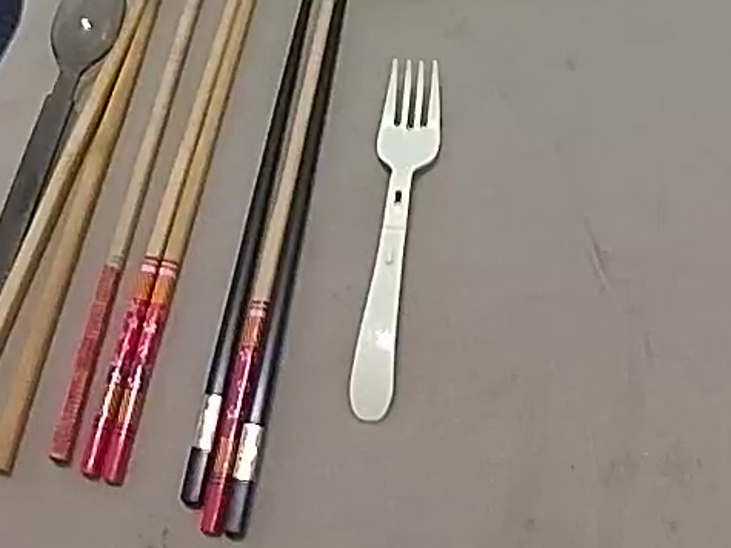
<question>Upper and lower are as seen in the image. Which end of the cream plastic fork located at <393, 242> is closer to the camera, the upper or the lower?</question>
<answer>Lower.</answer>
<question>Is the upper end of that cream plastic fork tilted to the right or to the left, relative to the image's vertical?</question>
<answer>Right.</answer>
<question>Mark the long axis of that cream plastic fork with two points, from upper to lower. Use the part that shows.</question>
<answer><419, 58> and <365, 422></answer>
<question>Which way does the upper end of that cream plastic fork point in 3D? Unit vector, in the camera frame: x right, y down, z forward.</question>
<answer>(0.14, -0.91, 0.40)</answer>
